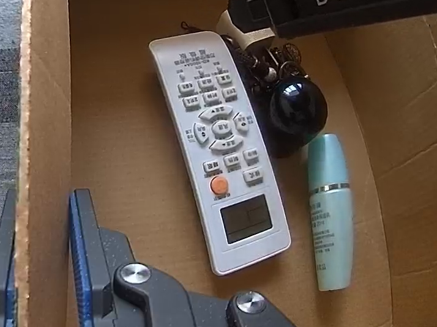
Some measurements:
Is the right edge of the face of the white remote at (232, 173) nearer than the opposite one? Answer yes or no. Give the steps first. Normal (right, down, forward): (0.36, -0.22, -0.91)
Result: no
